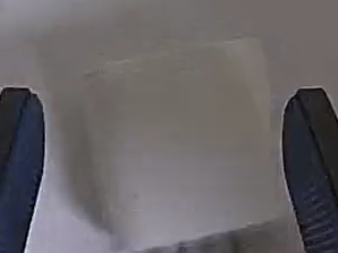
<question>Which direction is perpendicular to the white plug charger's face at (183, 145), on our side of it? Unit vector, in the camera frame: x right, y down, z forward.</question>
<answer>[0.02, -0.14, -0.99]</answer>
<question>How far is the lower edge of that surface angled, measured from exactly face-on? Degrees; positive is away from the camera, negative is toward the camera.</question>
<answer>-7</answer>
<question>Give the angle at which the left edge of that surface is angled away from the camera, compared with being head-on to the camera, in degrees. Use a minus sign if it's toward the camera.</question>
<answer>-2</answer>
